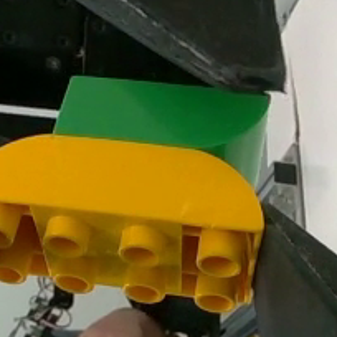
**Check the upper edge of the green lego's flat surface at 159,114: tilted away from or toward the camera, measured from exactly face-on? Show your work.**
Normal (right, down, forward): x=0.04, y=-0.70, z=-0.71
Result: away

